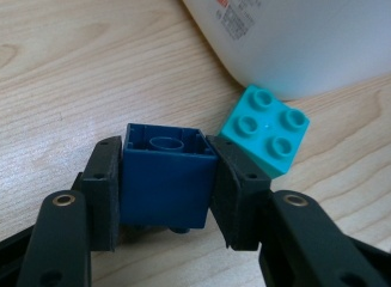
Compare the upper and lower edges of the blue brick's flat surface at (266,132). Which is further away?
The upper edge
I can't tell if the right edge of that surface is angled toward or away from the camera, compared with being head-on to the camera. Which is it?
Away from the camera
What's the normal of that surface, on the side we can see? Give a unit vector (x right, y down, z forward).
x=0.32, y=-0.34, z=-0.88
